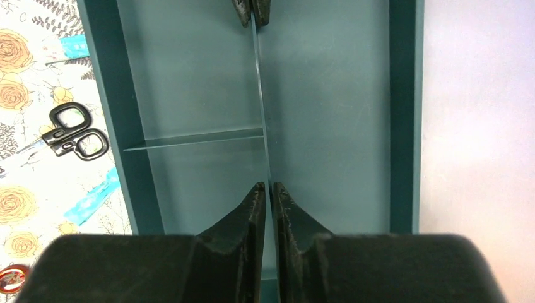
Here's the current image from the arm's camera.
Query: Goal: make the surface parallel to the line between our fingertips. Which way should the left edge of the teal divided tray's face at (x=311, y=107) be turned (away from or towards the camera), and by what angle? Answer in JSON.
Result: {"turn": "away", "degrees": 2}
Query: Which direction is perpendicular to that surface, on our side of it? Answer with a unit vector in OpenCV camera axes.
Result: x=0.01, y=0.21, z=-0.98
